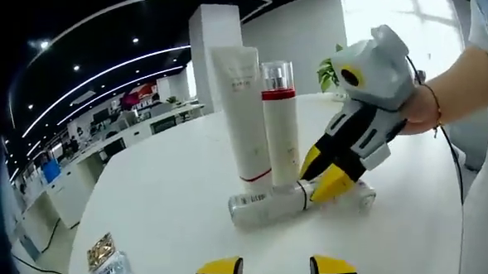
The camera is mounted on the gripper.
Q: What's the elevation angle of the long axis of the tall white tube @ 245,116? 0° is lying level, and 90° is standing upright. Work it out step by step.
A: Ends: upper 235,42; lower 258,190
Axis, lower to upper (right, down, forward): [-0.17, -0.96, -0.24]
Up: [-0.18, -0.94, -0.29]
Result: 87°
